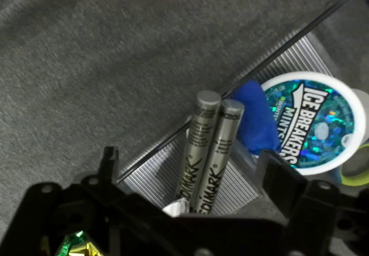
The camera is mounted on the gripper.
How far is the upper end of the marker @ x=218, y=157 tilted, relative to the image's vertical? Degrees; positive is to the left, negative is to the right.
-18
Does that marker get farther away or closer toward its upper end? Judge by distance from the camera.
closer
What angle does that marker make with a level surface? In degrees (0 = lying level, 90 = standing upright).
6 degrees
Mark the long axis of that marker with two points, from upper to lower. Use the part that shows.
x=237, y=100 and x=199, y=214
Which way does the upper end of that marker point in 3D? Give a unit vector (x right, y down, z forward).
[0.22, -0.90, -0.38]
